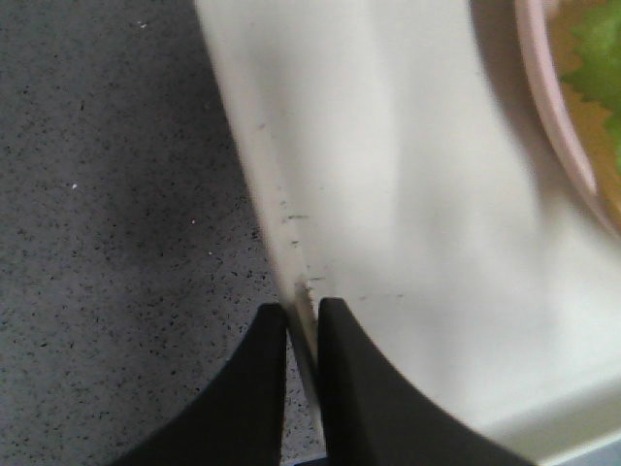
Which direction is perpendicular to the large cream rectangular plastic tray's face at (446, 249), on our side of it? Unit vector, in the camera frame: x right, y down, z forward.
x=0.00, y=0.09, z=-1.00

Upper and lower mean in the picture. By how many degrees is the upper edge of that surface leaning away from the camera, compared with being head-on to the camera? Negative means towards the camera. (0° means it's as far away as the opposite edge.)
-7

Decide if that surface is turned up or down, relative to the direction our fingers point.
Up

